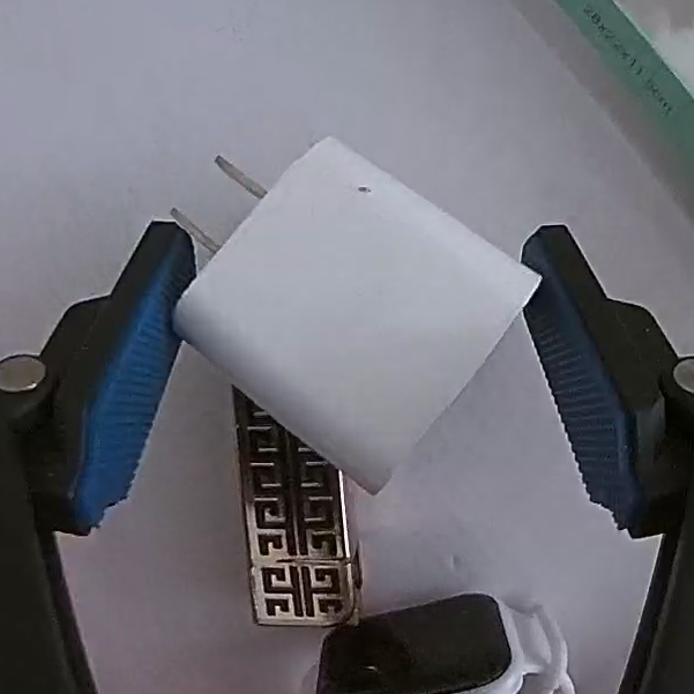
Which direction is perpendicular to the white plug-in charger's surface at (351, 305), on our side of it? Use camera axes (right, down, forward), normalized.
[-0.10, -0.12, -0.99]
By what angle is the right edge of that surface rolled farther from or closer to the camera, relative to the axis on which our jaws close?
Closer by 6°
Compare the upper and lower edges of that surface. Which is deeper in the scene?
Upper
